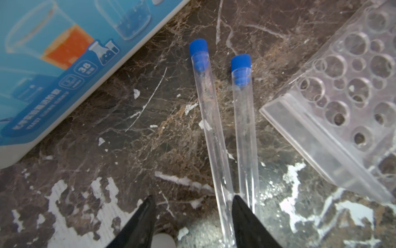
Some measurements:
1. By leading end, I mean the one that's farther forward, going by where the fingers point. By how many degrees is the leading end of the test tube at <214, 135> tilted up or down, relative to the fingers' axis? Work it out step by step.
Ends: upper <197, 39>; lower <232, 247>
Axis, lower to upper (right, down, forward): x=-0.18, y=-0.98, z=0.03
Fingers: x=-0.04, y=-0.45, z=0.89
Result: Up by 61°.
